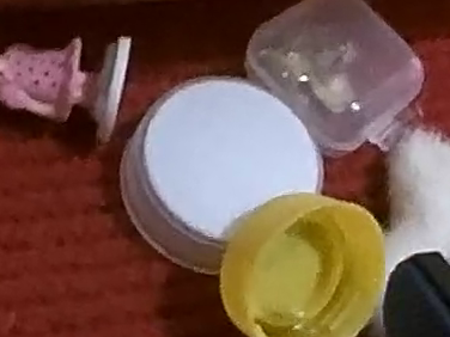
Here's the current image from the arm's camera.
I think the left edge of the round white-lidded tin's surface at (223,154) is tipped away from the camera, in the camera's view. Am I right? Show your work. Normal (right, down, forward): x=0.28, y=-0.45, z=-0.85
Result: No
